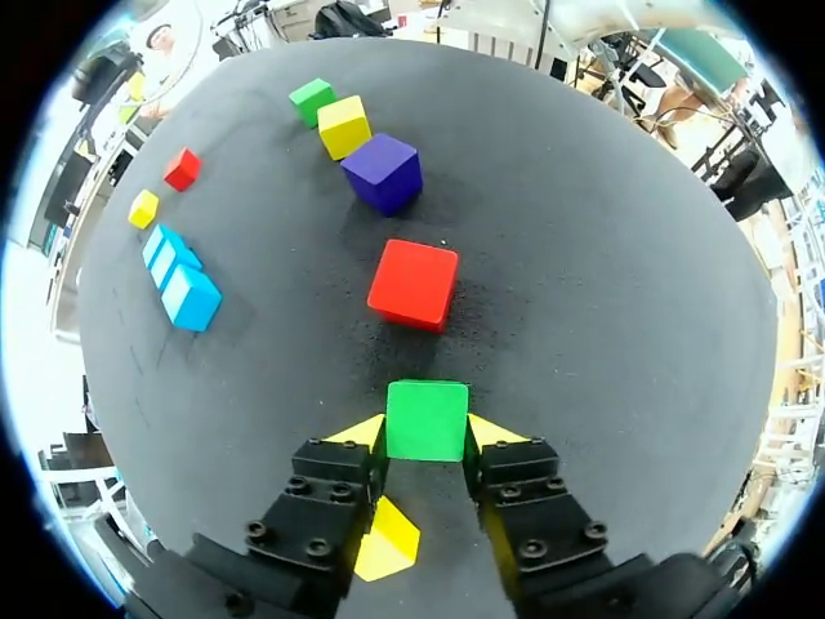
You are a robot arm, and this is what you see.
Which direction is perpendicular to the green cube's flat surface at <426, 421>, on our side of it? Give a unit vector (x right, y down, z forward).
[-0.08, -0.20, -0.98]
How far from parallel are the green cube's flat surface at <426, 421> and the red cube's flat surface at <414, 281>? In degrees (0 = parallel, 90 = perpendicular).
2 degrees
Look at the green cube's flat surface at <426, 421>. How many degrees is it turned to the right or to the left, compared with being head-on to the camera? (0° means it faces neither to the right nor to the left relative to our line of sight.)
2 degrees to the left
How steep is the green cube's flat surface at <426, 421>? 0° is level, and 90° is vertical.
3 degrees
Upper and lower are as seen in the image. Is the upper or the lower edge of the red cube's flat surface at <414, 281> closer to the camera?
the lower edge
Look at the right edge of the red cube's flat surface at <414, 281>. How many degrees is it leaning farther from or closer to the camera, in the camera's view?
7 degrees closer to the camera
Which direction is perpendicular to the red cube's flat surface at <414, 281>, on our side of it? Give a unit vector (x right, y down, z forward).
[-0.12, -0.21, -0.97]
